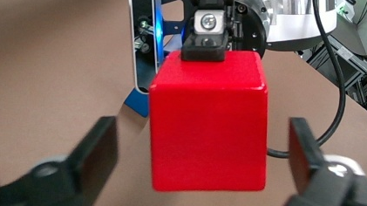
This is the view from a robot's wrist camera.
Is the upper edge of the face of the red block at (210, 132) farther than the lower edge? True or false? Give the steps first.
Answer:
Normal (right, down, forward): x=-0.09, y=0.42, z=-0.91
Result: false
